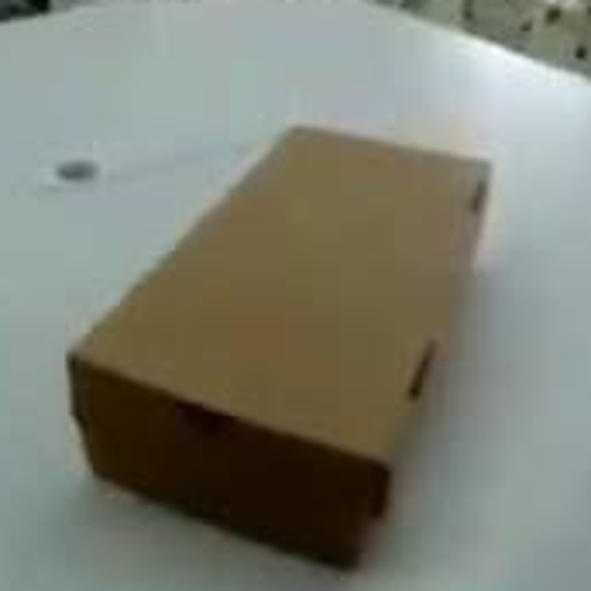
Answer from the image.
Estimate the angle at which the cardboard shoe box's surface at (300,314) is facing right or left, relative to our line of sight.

5 degrees right

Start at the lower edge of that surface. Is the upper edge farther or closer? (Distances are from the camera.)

farther

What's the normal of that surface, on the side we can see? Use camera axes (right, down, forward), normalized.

(0.05, -0.80, -0.60)

